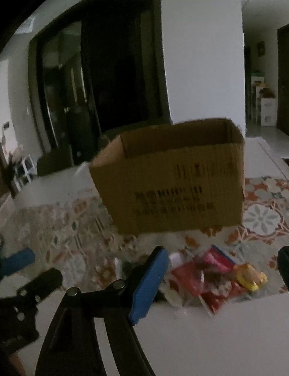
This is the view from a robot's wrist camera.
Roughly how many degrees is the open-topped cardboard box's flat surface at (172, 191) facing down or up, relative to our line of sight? Down by 38°
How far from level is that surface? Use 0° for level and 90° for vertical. 88°
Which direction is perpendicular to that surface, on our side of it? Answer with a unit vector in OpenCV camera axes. x=-0.23, y=0.59, z=-0.77
